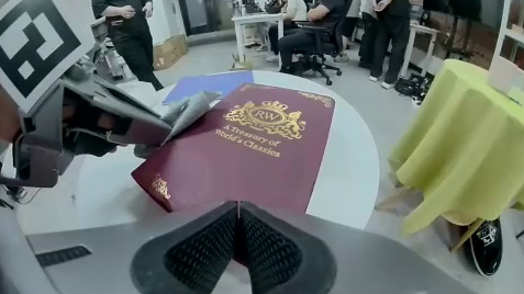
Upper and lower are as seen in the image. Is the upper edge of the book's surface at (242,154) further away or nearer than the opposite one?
further away
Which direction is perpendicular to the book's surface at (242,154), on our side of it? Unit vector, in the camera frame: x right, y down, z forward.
x=0.00, y=-0.69, z=-0.73
